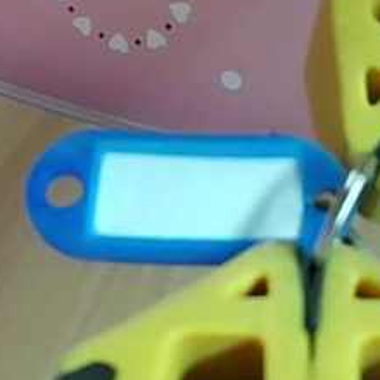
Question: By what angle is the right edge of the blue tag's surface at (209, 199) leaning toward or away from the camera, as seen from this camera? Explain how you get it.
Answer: Normal (right, down, forward): [0.02, -0.13, -0.99]
Result: 2 deg away.

